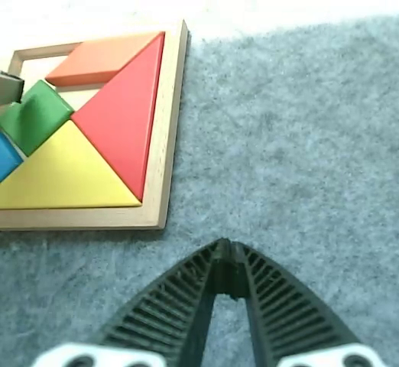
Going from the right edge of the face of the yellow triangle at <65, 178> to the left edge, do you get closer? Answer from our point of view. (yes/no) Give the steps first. Normal (right, down, forward): (-0.34, -0.30, -0.89)
Result: no
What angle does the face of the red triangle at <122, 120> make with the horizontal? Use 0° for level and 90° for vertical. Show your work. Normal (right, down, forward): (-0.34, -0.30, -0.89)
Up: (-0.34, -0.31, -0.89)
Result: 0 deg
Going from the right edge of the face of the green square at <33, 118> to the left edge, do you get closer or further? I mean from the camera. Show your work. Normal (right, down, forward): (-0.34, -0.31, -0.89)
Result: further
